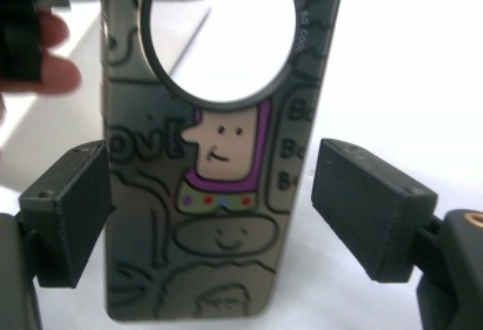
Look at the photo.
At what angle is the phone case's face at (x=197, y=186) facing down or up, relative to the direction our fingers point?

Down by 1°.

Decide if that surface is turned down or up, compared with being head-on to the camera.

Down.

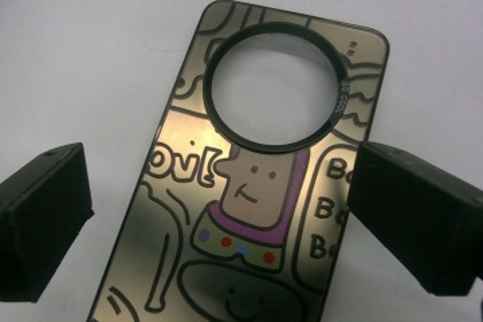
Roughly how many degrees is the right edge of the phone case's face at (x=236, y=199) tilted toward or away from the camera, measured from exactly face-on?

Toward by 1°.

